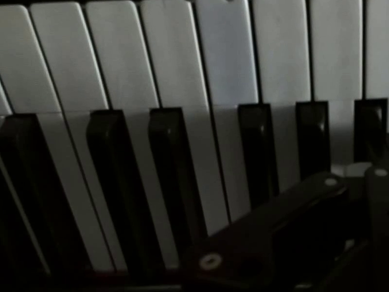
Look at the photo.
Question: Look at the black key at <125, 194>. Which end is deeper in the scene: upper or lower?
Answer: The lower end.

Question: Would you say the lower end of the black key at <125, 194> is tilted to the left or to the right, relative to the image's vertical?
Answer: To the right.

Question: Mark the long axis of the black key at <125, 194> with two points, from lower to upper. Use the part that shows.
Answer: <151, 278> and <99, 111>

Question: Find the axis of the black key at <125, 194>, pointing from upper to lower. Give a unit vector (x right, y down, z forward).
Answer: (0.19, 0.89, 0.41)

